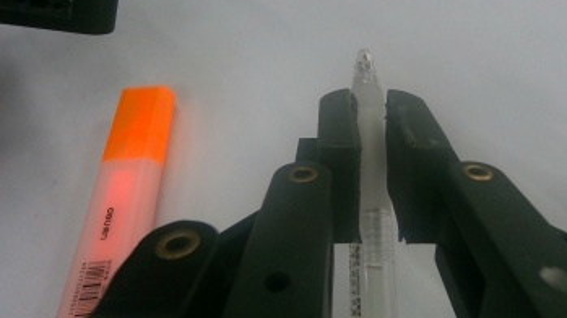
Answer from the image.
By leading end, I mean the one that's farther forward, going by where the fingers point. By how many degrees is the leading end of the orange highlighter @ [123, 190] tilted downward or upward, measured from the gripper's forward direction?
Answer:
Up by 40 deg
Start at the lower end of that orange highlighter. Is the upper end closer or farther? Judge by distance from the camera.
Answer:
Farther
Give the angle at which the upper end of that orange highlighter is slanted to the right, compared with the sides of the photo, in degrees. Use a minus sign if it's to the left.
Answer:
17
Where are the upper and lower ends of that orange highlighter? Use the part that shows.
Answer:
[156, 84] and [83, 317]
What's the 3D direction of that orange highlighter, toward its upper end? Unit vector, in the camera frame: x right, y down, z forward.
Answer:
(0.05, -0.90, 0.44)
